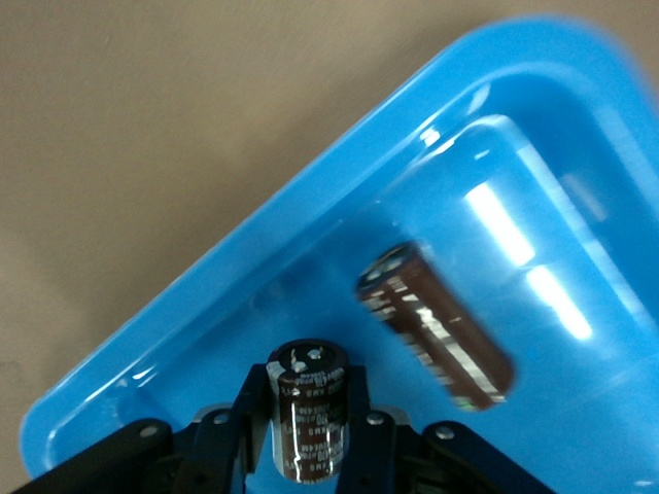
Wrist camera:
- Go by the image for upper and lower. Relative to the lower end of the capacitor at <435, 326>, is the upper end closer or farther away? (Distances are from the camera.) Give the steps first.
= Ends: upper <377, 259>; lower <500, 403>
Axis, lower to upper (right, down, forward): (-0.65, -0.74, -0.16)
Result: Closer
